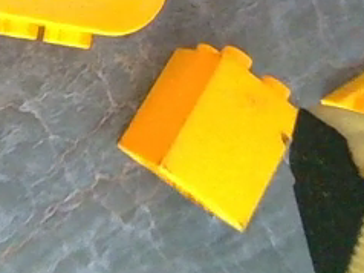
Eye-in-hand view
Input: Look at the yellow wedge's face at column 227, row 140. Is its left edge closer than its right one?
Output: yes
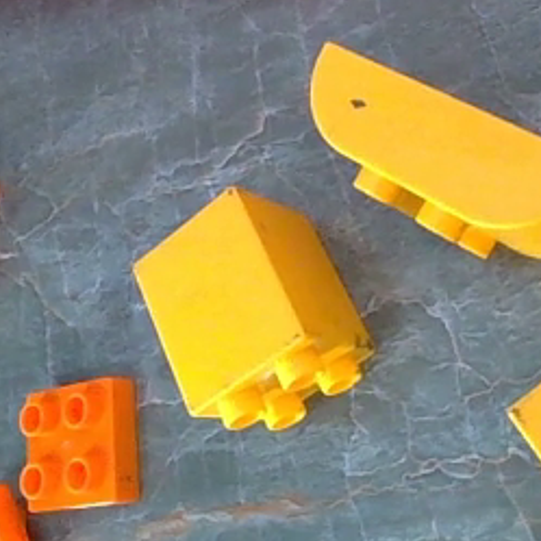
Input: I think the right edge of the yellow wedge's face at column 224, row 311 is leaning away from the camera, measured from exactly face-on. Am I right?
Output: no
